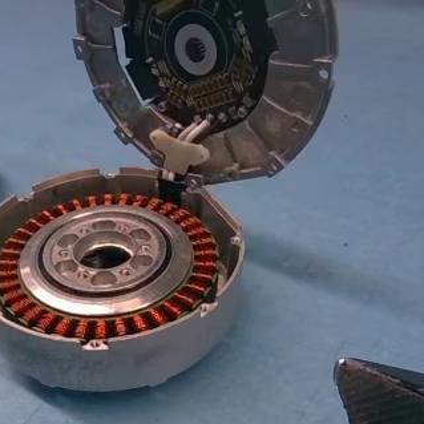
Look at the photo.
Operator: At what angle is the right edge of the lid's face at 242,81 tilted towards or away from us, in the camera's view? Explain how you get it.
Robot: Normal (right, down, forward): (-0.49, 0.48, -0.73)
Result: Towards us by 28°.
